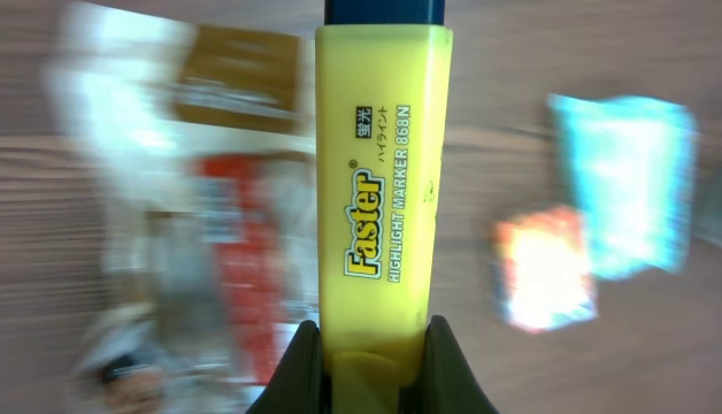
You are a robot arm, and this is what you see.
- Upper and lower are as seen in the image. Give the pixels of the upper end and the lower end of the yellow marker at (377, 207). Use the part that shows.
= (377, 0) and (376, 413)
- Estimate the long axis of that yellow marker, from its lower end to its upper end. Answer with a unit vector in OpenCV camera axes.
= (-0.01, -0.96, -0.27)
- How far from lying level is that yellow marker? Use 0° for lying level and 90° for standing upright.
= 6 degrees
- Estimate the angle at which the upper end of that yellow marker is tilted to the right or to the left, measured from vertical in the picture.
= 0 degrees
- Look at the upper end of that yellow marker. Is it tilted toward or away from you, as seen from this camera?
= Toward
